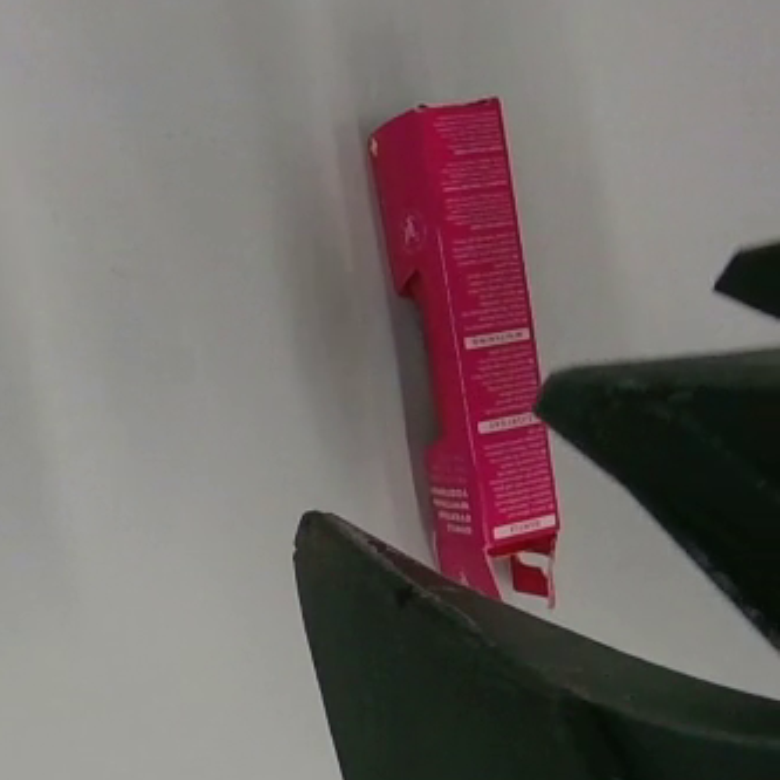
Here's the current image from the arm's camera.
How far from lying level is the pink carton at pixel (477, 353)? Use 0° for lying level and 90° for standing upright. 1 degree
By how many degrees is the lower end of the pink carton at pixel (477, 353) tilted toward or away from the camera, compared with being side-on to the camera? Away from the camera by 3 degrees
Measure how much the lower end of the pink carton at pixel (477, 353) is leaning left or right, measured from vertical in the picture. Right by 8 degrees
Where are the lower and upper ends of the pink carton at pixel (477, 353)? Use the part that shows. (513, 602) and (439, 103)
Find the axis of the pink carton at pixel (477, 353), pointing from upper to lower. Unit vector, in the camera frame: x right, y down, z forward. [0.15, 0.99, 0.07]
